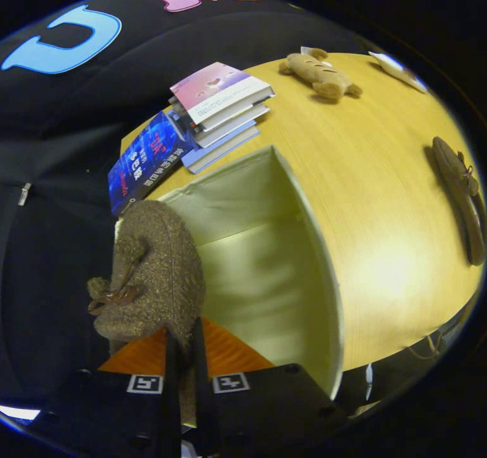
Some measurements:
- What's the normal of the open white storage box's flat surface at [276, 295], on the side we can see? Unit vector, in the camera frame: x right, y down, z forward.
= [-0.37, -0.21, -0.91]
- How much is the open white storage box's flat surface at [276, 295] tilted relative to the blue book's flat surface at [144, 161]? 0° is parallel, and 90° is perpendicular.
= 9°
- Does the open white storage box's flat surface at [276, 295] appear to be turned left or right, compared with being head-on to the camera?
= Left
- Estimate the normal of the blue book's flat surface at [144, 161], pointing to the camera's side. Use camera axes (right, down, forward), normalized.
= [-0.49, -0.10, -0.87]
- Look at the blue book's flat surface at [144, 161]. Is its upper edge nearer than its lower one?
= No
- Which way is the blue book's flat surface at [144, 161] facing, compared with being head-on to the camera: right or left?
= Left
